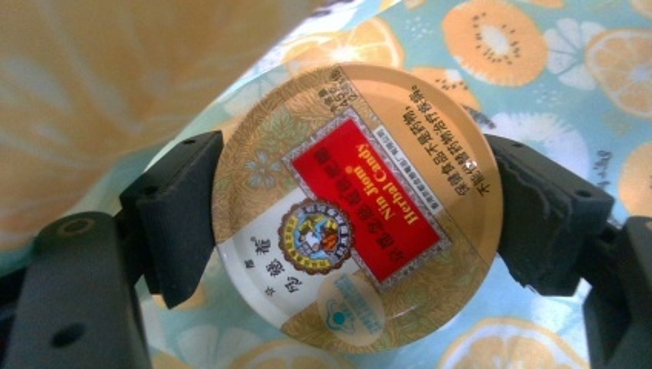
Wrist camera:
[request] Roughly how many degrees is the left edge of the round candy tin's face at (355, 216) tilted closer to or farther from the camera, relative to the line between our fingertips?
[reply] 1 degree farther from the camera
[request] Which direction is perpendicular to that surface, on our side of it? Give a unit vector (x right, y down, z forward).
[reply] [-0.01, -0.01, -1.00]
